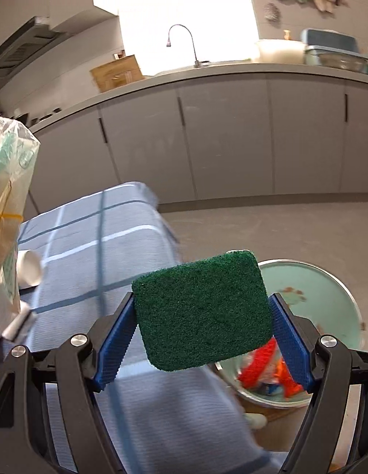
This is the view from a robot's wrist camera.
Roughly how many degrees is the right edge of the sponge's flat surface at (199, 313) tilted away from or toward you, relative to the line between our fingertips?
away from me by 3°
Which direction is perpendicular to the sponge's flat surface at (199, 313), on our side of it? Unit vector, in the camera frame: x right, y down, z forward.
x=-0.03, y=-0.31, z=-0.95
